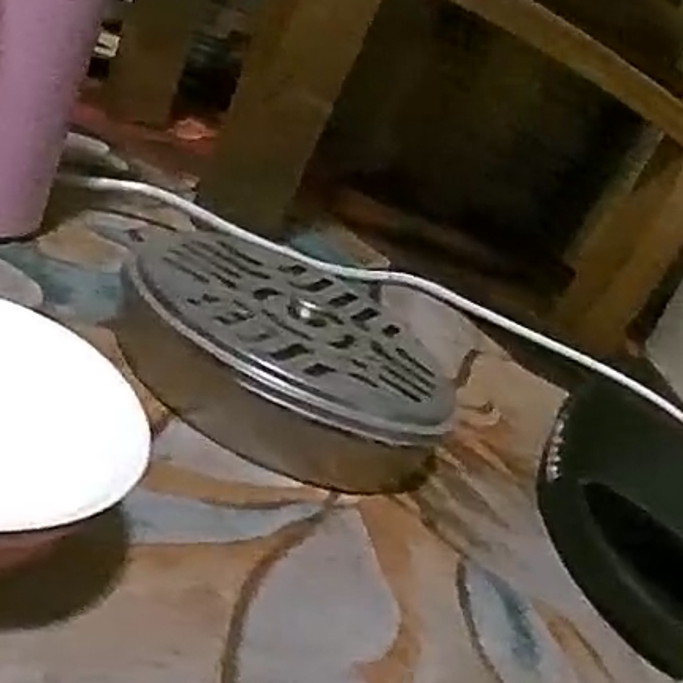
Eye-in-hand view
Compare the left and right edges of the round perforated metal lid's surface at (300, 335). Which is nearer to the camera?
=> Left.
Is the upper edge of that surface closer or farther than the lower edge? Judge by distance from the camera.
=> Farther.
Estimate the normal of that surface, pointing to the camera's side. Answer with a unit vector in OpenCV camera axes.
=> (0.45, -0.82, -0.37)
